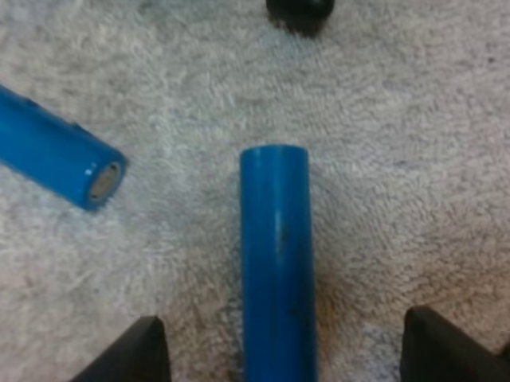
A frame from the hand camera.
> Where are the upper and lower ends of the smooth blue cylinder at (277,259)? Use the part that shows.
(277,145) and (277,381)
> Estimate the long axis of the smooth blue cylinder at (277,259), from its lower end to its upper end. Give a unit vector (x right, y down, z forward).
[0.01, -0.98, 0.19]
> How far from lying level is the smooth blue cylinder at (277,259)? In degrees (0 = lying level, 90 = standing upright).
0 degrees
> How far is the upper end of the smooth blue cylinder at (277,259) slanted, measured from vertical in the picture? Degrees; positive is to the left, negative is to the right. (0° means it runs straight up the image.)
0
